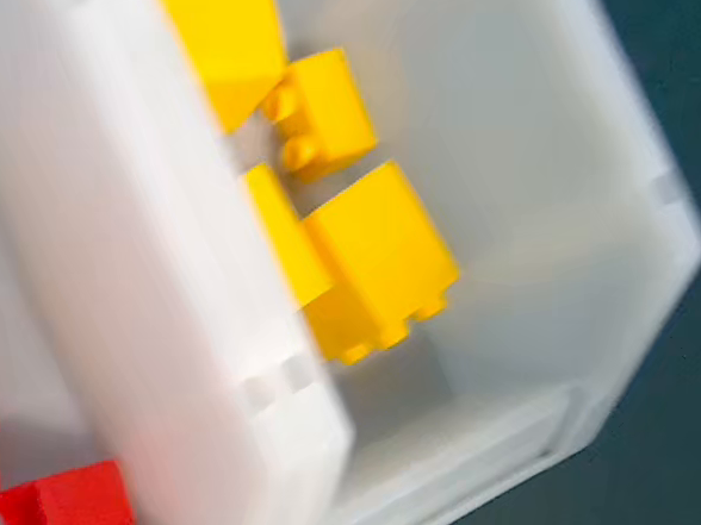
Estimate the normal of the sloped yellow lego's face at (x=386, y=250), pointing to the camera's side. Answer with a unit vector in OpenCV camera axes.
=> [0.60, -0.27, -0.76]
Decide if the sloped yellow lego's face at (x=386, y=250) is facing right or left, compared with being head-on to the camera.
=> right
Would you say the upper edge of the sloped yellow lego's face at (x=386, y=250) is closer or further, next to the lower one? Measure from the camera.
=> further
